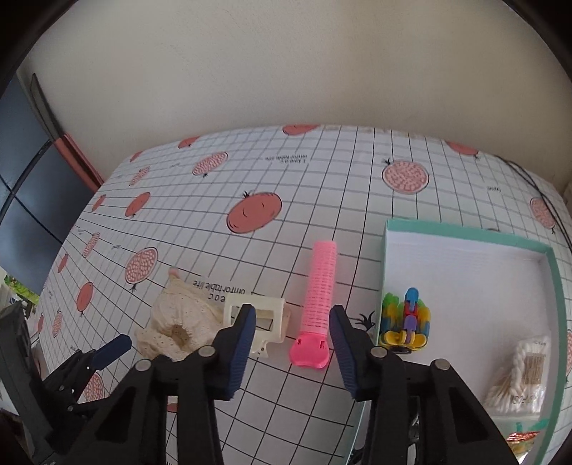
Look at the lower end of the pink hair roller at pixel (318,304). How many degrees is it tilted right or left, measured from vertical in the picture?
8 degrees left
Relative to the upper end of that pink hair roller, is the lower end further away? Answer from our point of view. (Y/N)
N
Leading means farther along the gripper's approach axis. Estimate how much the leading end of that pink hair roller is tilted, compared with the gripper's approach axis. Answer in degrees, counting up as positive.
43
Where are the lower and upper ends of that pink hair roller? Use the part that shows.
(308,367) and (326,240)
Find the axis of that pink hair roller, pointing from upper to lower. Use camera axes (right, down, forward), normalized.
(-0.19, 0.78, -0.60)
